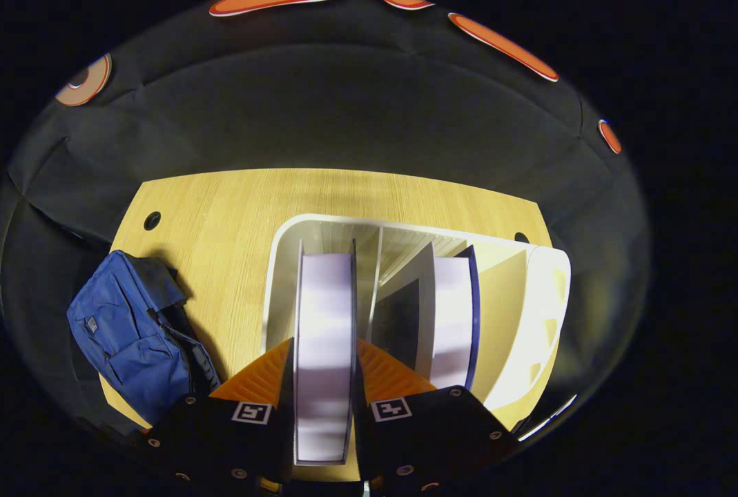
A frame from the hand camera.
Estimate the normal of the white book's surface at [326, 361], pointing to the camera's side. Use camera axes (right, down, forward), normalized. [0.14, -0.49, -0.86]
